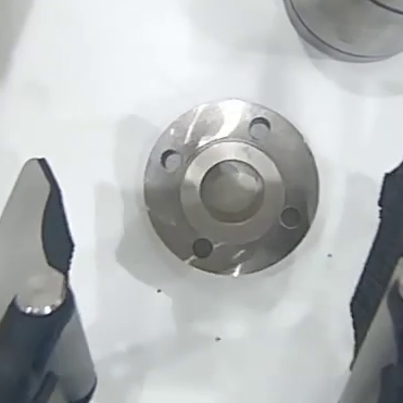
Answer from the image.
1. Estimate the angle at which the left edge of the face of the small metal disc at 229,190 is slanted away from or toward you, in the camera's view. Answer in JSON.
{"direction": "away", "degrees": 1}
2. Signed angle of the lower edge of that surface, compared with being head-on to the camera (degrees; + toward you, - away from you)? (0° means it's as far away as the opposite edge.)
-1
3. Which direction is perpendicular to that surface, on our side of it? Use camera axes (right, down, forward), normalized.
x=-0.07, y=0.04, z=-1.00
